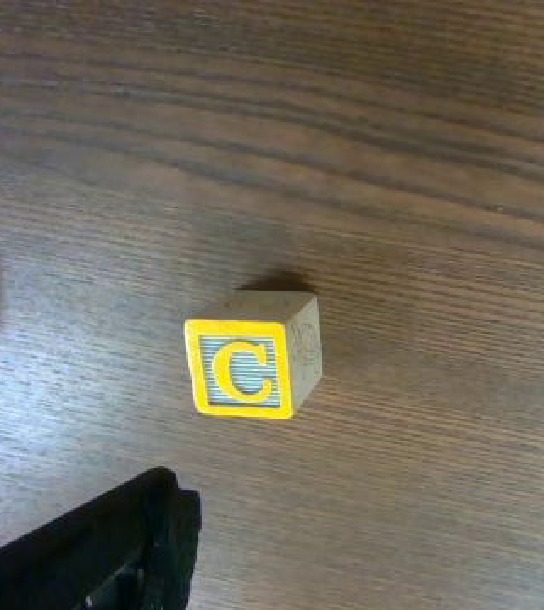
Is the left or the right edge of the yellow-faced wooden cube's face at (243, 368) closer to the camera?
right

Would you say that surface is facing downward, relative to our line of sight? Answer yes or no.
yes

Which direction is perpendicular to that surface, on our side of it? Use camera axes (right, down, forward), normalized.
[-0.37, 0.32, -0.87]

